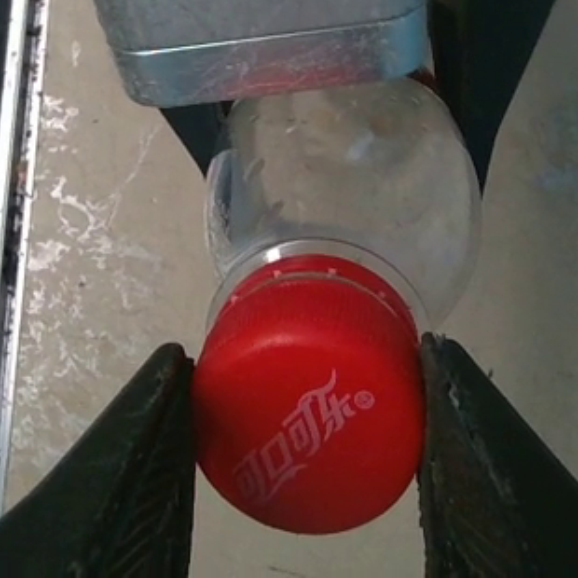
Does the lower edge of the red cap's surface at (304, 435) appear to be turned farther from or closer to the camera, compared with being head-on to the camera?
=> Farther
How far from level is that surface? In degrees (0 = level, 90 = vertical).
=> 19°
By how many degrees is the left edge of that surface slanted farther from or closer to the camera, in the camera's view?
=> Farther by 4°
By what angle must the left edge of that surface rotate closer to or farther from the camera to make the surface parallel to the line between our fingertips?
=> Turn it closer to the camera by 3°
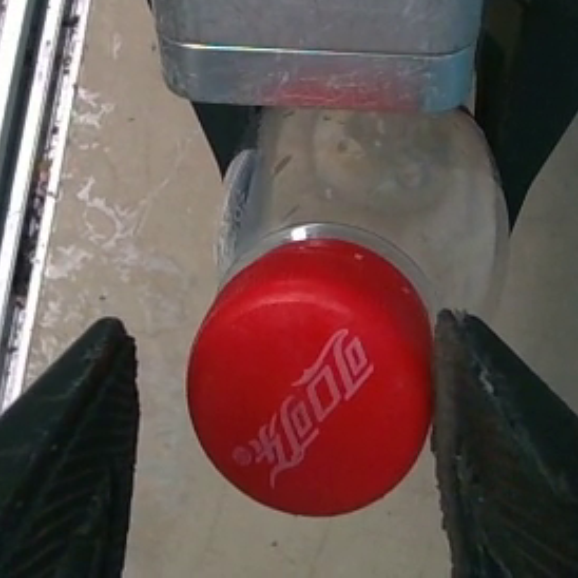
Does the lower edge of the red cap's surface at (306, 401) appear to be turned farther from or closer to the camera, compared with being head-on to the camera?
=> Farther
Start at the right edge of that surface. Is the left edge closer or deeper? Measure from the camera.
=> Deeper
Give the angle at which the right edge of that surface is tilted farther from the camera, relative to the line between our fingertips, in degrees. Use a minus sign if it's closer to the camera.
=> -8
